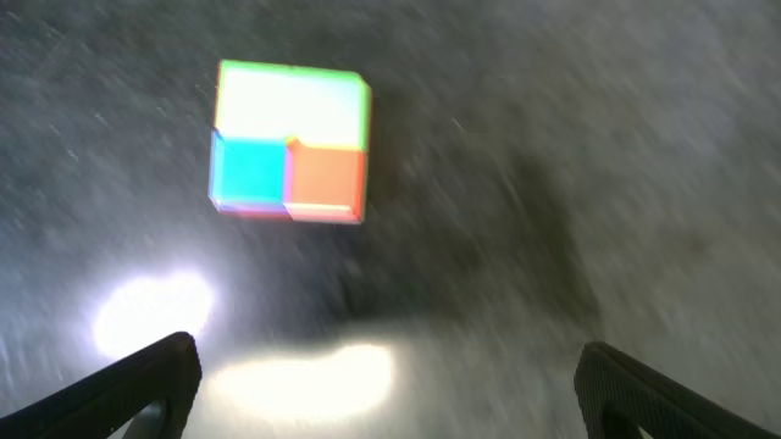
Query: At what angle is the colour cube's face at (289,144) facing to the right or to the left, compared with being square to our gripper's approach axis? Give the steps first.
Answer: Normal (right, down, forward): [0.14, -0.09, -0.99]
Fingers: [0.01, -0.47, 0.88]
Result: 10° right
